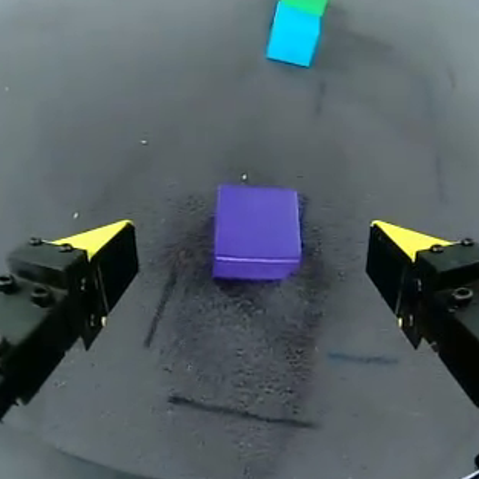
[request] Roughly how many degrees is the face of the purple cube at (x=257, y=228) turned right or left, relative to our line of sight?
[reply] right by 8 degrees
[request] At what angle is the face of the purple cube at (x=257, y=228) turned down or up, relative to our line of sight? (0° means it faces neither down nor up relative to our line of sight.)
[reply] up by 21 degrees
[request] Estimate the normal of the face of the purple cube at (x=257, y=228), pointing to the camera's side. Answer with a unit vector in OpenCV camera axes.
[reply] [0.09, -0.32, -0.94]
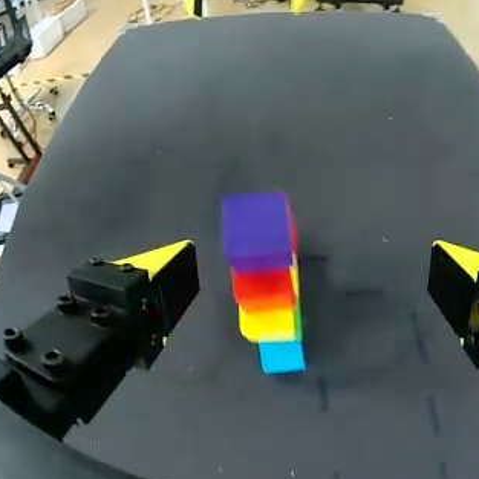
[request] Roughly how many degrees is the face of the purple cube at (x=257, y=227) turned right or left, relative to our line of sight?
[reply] left by 7 degrees
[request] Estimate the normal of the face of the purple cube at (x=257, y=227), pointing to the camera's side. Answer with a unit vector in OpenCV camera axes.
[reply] [-0.15, -0.54, -0.83]
